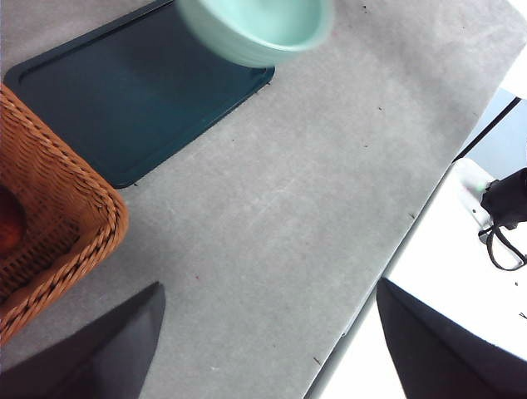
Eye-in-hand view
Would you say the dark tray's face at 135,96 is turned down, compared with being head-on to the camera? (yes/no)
No
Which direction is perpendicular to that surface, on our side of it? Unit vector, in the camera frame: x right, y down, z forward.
[0.32, -0.38, -0.87]
